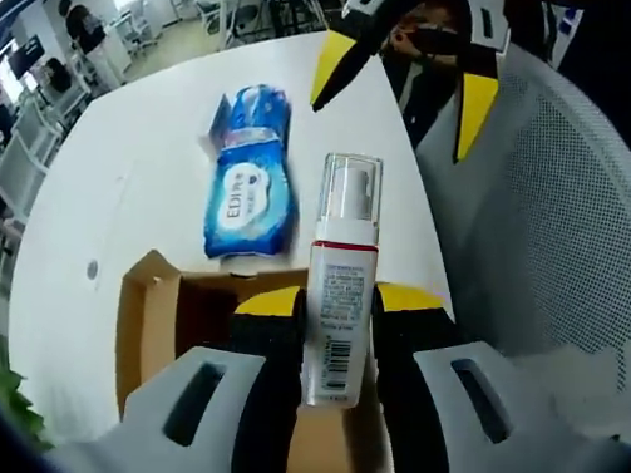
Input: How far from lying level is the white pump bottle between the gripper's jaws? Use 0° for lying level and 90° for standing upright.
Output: 14 degrees
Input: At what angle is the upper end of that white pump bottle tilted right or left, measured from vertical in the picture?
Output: 7 degrees right
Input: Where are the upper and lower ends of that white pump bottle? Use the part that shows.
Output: column 356, row 154 and column 326, row 407
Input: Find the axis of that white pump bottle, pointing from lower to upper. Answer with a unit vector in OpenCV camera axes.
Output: x=0.14, y=-0.98, z=0.13
